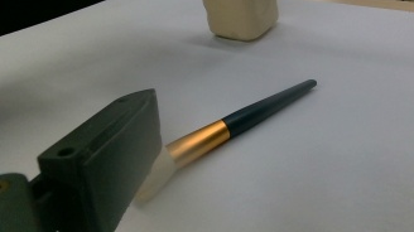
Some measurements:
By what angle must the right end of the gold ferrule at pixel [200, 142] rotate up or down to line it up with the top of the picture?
turn it 29° down
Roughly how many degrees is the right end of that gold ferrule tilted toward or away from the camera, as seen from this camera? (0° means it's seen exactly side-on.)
8° away
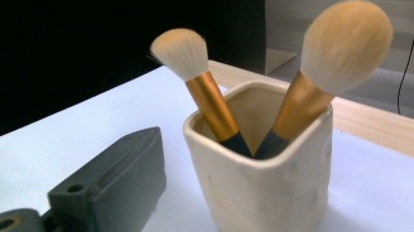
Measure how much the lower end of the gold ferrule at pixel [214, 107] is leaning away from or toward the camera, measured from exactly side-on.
14° away
